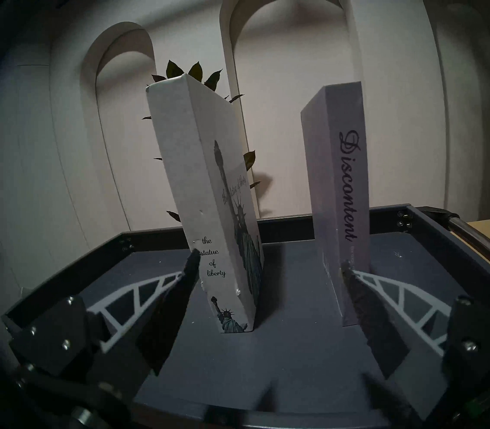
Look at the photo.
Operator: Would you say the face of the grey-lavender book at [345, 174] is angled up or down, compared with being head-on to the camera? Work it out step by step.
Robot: Normal (right, down, forward): [-0.16, 0.34, -0.93]
Result: down
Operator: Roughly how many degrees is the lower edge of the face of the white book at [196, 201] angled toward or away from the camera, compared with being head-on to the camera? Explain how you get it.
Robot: Normal (right, down, forward): [-0.18, 0.34, -0.92]
Result: 18 degrees away from the camera
